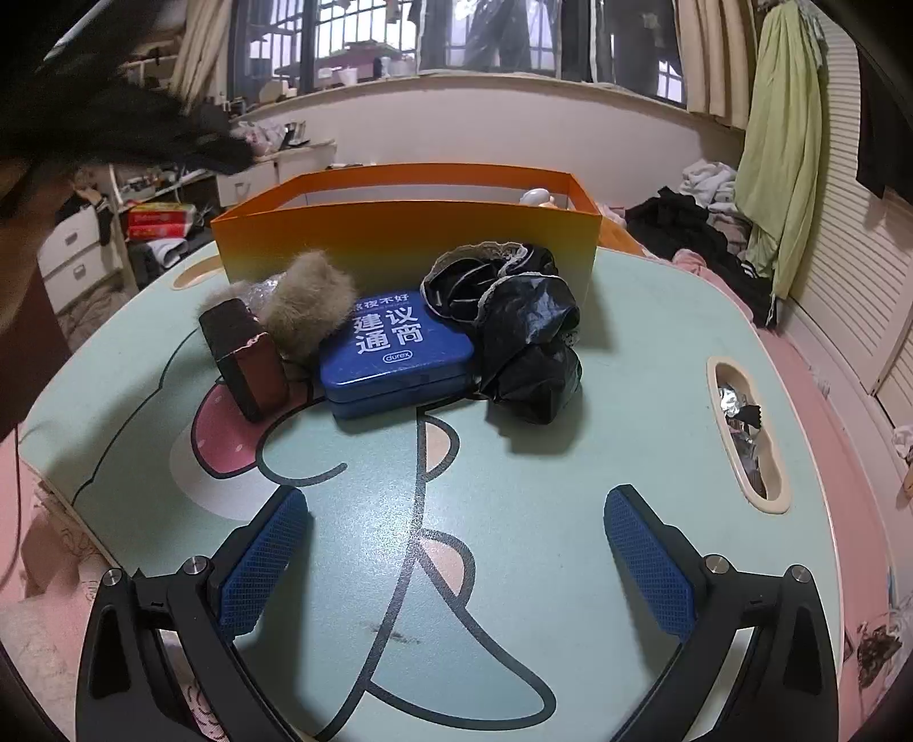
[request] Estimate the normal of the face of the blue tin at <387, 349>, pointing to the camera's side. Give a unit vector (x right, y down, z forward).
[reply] x=0.00, y=-0.71, z=-0.70
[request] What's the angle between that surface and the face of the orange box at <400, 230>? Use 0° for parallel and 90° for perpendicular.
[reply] 88 deg.
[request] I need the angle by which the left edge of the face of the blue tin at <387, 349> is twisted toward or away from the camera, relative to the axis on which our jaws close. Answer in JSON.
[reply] {"direction": "none", "degrees": 0}
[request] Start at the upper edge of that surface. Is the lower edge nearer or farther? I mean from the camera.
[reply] Nearer.
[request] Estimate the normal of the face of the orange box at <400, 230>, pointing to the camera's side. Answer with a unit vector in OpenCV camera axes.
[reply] x=-0.16, y=0.67, z=-0.72
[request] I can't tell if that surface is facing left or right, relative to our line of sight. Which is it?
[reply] Left.
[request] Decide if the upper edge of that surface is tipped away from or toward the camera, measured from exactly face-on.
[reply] Toward.
